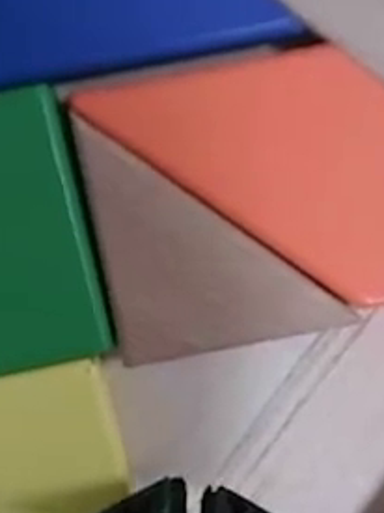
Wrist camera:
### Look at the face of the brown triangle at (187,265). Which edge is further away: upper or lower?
the lower edge

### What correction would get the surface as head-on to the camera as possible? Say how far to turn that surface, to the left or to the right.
turn it 1 degree to the left

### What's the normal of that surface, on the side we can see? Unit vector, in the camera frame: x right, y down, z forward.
x=0.03, y=0.13, z=-0.99

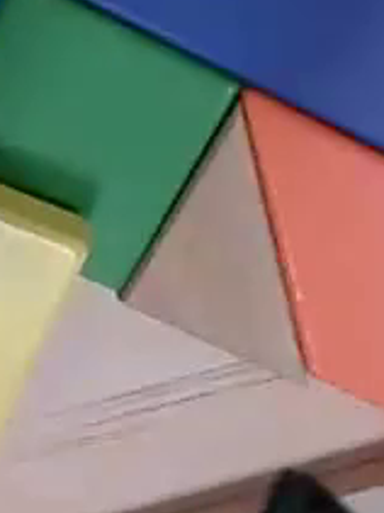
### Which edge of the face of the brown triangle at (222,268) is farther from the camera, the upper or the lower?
the lower edge

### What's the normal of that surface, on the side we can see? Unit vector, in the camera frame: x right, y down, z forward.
x=0.07, y=0.36, z=-0.93

